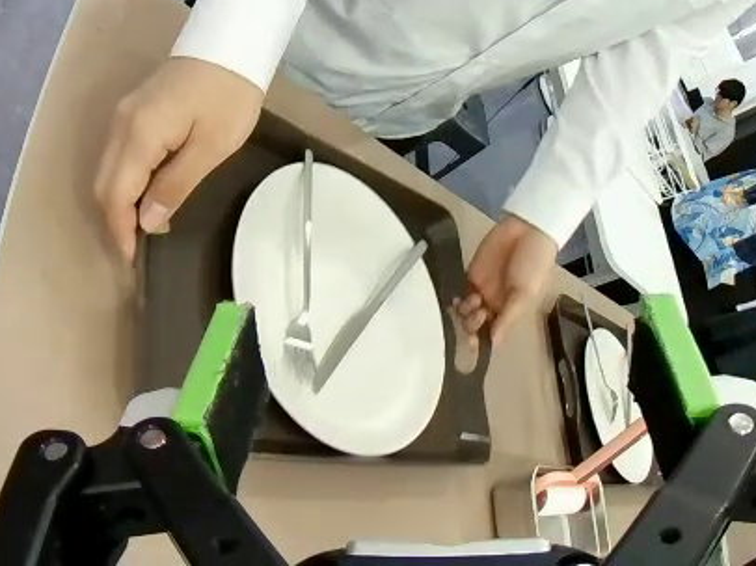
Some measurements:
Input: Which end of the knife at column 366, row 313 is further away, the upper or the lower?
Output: The upper end
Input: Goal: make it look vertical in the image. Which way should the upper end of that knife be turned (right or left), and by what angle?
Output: Turn it 38° left
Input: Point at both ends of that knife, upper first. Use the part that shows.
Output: column 423, row 239 and column 308, row 386
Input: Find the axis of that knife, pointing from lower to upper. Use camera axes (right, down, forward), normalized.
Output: (0.45, -0.56, 0.70)
